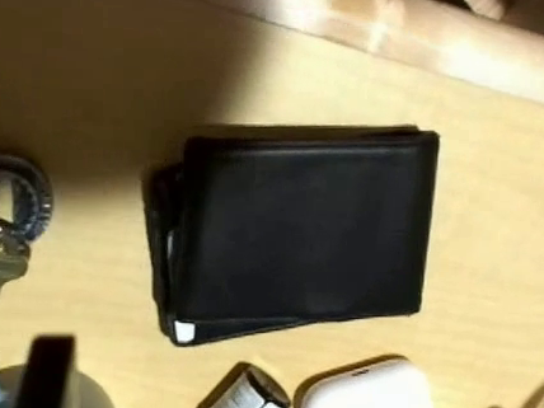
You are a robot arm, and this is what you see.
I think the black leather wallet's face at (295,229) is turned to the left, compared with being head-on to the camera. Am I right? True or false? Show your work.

Normal (right, down, forward): [0.26, 0.34, -0.90]
Result: false

